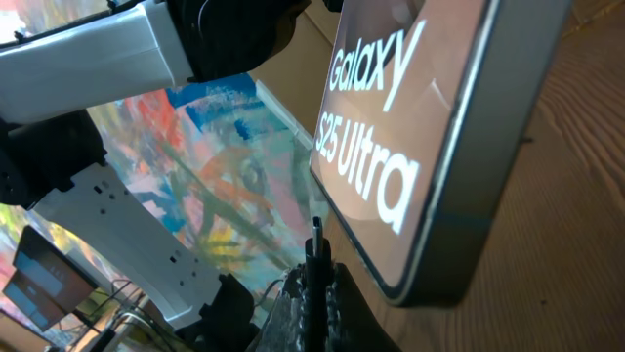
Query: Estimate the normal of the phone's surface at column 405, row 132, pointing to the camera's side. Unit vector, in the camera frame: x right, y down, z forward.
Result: (-0.97, -0.17, -0.19)
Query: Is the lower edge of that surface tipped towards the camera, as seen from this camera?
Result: Yep.
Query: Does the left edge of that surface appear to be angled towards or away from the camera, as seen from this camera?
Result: Away.
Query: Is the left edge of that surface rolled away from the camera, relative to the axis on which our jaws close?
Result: Yep.
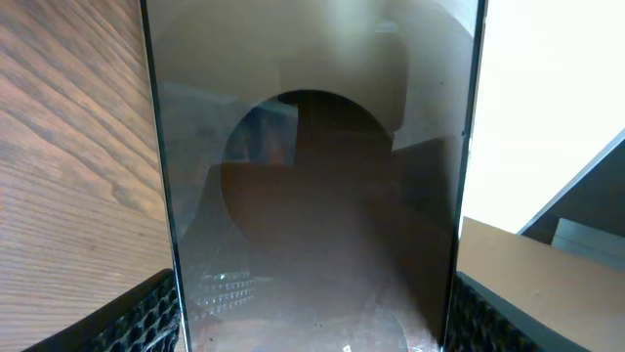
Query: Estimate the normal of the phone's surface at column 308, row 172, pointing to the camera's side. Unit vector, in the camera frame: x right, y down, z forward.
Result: (-0.03, 0.25, -0.97)
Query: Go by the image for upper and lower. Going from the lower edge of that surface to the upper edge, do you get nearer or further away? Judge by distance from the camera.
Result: Nearer.
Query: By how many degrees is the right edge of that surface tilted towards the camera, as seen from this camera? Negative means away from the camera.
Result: 2
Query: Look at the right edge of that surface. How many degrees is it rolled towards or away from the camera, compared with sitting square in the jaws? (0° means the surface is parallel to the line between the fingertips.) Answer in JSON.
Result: {"direction": "towards", "degrees": 1}
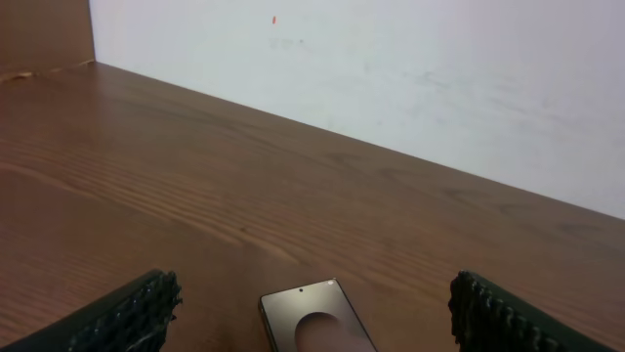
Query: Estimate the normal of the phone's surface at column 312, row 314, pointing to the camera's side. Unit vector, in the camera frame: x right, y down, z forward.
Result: (0.20, -0.82, -0.54)
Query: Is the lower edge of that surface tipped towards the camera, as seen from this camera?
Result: Yep.
